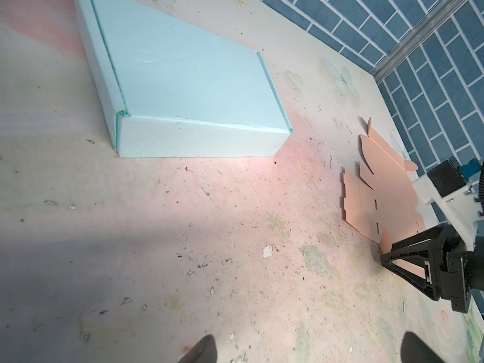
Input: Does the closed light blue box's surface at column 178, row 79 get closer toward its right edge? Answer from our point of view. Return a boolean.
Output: False
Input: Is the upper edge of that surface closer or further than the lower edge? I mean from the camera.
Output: Further.
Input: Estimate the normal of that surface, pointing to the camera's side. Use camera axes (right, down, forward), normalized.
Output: [0.42, -0.47, -0.78]
